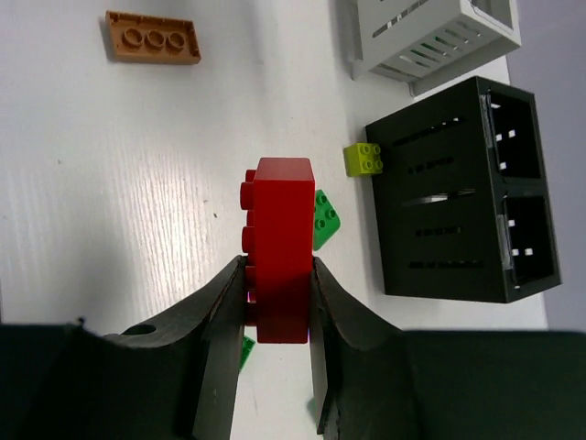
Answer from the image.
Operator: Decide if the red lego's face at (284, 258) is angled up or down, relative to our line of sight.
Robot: down
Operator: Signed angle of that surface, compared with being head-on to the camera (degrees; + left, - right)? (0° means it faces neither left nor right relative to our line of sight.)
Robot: 0
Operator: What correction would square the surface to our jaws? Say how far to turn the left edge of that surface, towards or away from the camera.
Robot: turn it 1 degree away from the camera
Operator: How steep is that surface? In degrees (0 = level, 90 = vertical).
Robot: 43 degrees
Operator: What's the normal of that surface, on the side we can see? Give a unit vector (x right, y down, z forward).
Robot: x=0.02, y=0.38, z=-0.92
